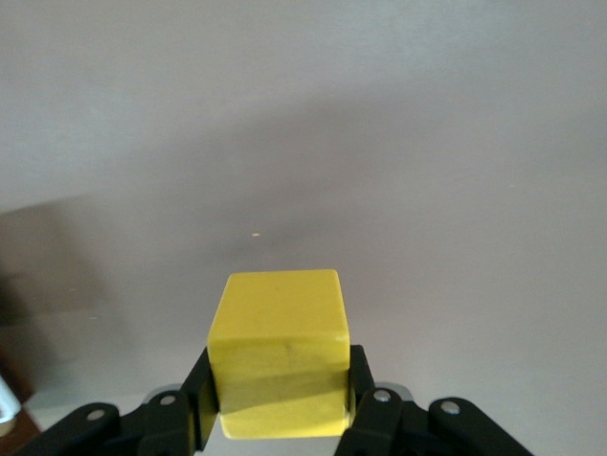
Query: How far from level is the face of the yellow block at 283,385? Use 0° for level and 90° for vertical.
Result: 7 deg
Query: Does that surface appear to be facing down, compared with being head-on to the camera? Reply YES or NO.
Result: YES
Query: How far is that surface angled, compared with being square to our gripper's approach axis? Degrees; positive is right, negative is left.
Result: -2
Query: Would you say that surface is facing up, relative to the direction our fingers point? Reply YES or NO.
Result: NO
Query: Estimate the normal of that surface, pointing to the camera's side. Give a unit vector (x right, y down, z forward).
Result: (-0.03, 0.34, -0.94)
